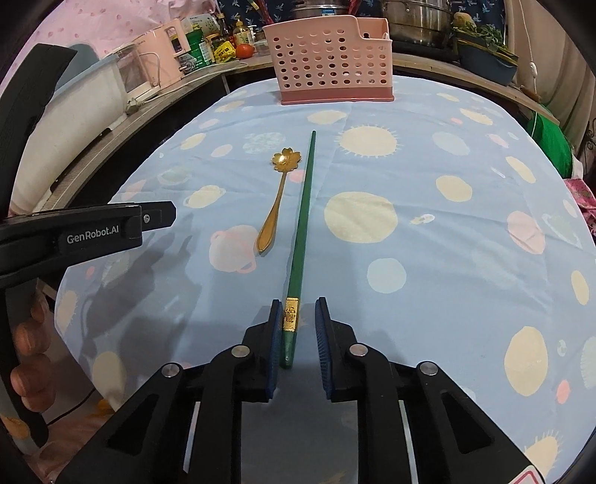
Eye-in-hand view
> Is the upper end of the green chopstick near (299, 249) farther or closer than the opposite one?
farther
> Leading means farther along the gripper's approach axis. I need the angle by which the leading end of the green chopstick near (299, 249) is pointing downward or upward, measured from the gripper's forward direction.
40° upward
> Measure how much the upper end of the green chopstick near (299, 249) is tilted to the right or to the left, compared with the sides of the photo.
7° to the right
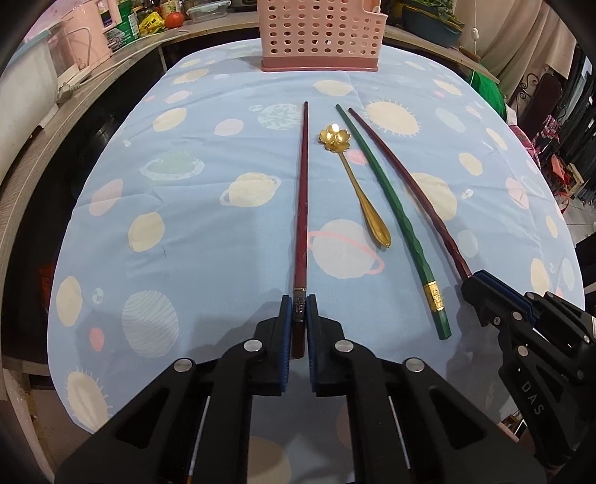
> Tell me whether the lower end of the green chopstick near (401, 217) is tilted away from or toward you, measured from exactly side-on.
toward me
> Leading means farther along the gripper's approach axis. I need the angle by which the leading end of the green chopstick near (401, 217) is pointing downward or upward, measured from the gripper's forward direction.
49° upward
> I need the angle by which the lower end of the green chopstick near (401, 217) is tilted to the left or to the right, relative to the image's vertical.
25° to the right
